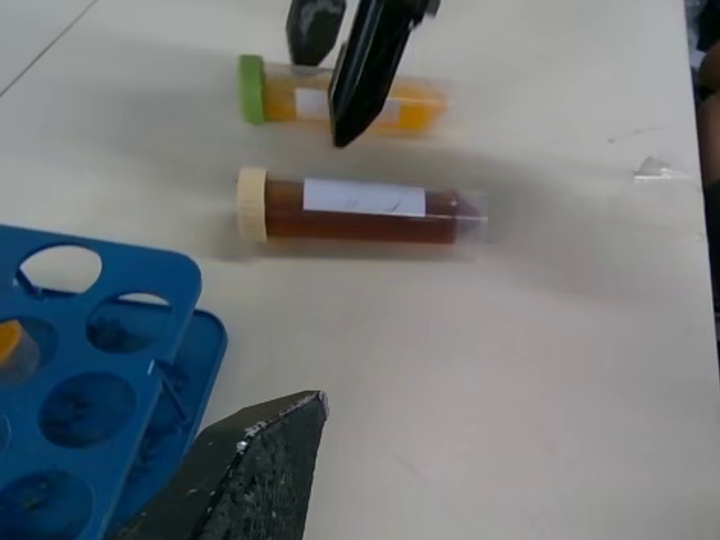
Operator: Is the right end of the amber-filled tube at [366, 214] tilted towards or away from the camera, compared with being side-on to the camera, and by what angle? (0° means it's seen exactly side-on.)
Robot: away by 1°
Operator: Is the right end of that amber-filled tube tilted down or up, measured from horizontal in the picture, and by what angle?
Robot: down by 2°
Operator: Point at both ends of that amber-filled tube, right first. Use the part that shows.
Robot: [487, 218] and [238, 210]
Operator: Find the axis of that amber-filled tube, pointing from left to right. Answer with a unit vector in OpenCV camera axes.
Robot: x=1.00, y=0.00, z=0.01
